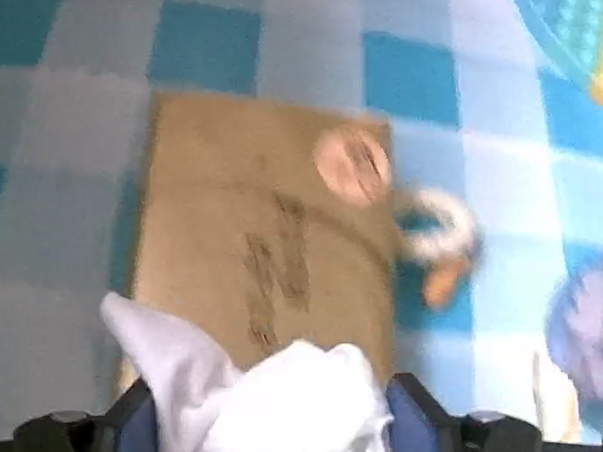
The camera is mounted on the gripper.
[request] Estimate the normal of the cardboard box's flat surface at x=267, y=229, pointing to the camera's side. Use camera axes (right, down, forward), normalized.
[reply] x=0.18, y=-0.40, z=-0.90
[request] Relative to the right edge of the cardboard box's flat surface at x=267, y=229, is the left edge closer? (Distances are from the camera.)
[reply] yep
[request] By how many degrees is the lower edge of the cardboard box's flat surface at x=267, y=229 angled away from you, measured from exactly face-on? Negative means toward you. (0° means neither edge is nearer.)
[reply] -24
